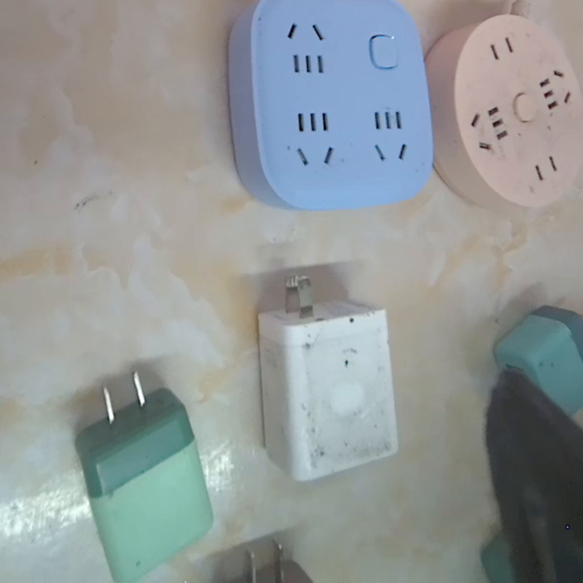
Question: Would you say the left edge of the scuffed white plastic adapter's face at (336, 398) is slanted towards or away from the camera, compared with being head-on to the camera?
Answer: Towards.

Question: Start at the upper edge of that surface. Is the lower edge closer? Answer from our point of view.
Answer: Nope.

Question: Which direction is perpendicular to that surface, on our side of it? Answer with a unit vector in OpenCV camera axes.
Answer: (0.48, 0.12, -0.87)

